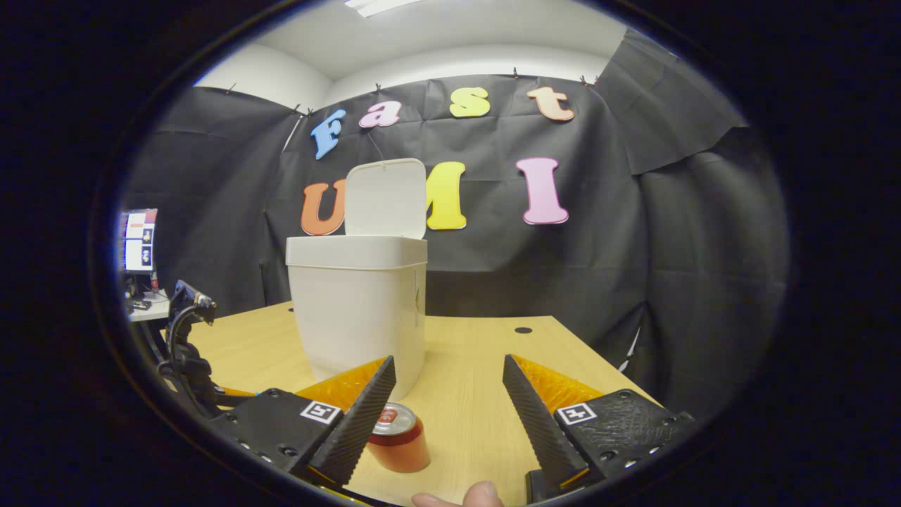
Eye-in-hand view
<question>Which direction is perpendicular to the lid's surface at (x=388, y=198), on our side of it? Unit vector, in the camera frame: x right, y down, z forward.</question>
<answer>(-0.17, 0.07, -0.98)</answer>
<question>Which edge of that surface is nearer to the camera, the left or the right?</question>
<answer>Right.</answer>
